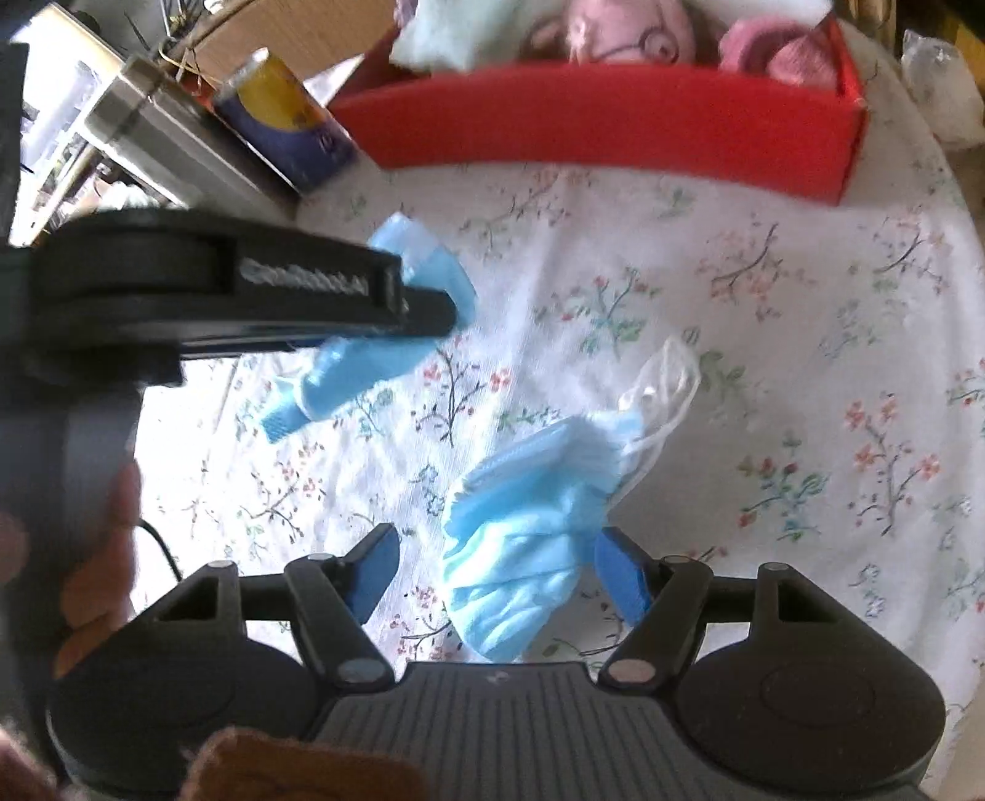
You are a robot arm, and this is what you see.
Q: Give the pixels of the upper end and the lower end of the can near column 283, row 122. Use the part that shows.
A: column 234, row 70 and column 332, row 176
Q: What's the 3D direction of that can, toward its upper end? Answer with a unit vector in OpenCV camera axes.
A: x=-0.32, y=-0.31, z=-0.90
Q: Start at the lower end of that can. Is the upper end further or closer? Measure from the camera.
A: Closer.
